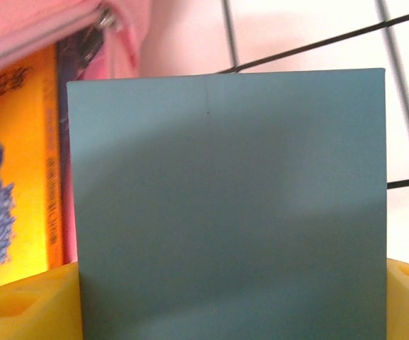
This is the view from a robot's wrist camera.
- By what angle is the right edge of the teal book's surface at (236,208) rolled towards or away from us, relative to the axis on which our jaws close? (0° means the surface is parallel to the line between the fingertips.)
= Away from us by 1°.
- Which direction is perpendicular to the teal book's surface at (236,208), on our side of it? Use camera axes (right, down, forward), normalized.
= (-0.08, 0.02, -1.00)
